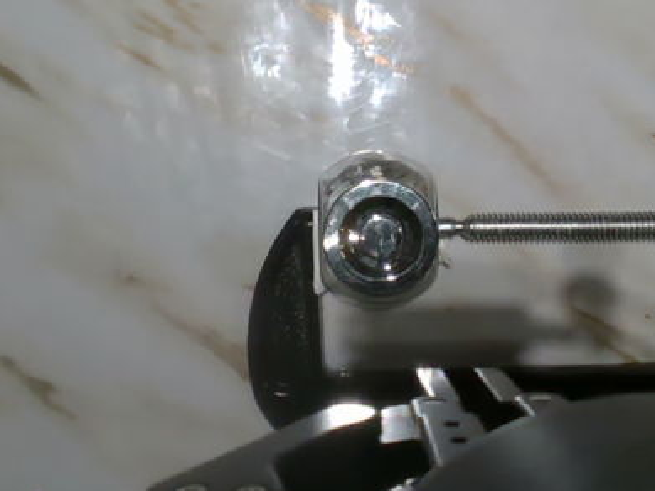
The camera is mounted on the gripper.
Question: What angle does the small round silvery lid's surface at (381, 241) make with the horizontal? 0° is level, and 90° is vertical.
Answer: 5°.

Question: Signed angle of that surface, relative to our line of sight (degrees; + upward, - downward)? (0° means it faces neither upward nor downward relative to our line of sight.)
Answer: -4

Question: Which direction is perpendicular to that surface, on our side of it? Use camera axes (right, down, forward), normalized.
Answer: [-0.11, 0.08, -0.99]

